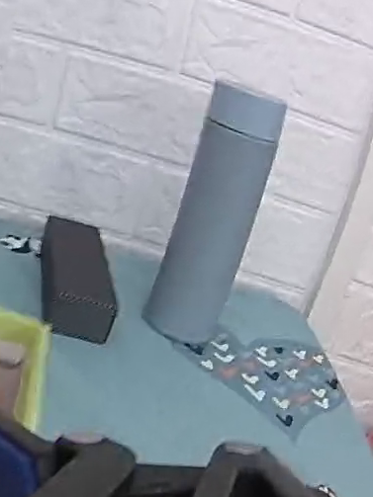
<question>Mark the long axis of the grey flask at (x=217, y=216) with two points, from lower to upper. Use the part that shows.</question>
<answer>(x=172, y=339) and (x=252, y=90)</answer>
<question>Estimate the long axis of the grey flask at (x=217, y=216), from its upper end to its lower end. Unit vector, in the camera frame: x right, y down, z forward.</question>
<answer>(-0.33, 0.90, 0.29)</answer>
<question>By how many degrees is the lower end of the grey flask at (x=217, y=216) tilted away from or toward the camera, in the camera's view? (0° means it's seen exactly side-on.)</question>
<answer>14° away from the camera</answer>
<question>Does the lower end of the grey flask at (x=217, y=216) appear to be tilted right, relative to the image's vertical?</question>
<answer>no</answer>
